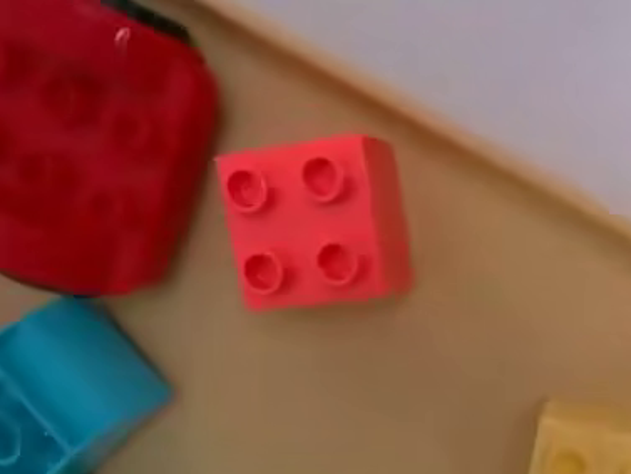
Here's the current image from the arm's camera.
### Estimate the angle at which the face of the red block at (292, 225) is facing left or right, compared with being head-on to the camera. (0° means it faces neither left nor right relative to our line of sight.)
left by 25 deg

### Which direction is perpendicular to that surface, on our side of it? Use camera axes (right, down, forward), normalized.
[-0.40, 0.04, -0.92]

